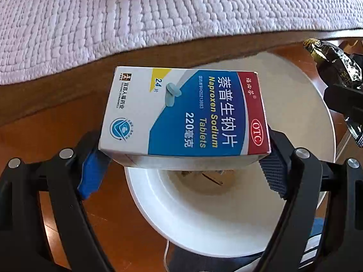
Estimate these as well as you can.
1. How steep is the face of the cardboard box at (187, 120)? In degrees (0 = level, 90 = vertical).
7°.
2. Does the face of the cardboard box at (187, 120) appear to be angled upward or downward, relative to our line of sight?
Upward.
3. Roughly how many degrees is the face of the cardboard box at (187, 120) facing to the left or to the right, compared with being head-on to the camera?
To the right by 3°.
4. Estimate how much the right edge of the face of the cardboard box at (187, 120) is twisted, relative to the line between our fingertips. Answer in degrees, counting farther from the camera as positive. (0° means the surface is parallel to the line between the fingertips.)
1
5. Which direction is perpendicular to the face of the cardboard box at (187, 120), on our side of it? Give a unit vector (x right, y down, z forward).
[0.03, -0.28, -0.96]
